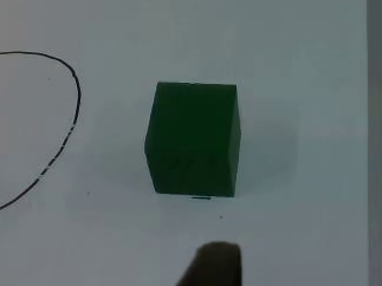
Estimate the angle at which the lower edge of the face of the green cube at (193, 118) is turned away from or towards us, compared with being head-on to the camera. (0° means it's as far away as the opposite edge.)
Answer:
Towards us by 38 deg.
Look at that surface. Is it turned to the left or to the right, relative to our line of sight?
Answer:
To the left.
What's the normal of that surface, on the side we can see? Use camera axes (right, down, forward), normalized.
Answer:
(-0.12, -0.58, -0.80)
